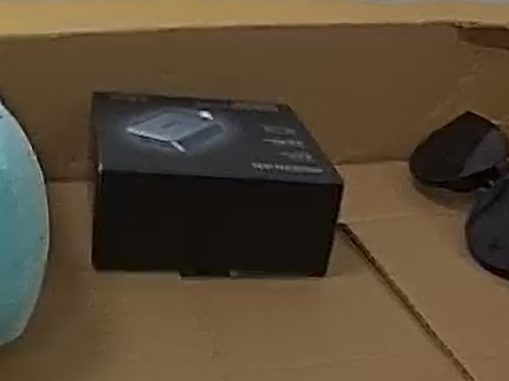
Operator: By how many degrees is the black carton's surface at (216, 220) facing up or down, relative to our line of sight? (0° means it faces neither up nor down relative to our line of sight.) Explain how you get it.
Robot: Normal (right, down, forward): x=0.17, y=0.38, z=-0.91
Result: 25° down
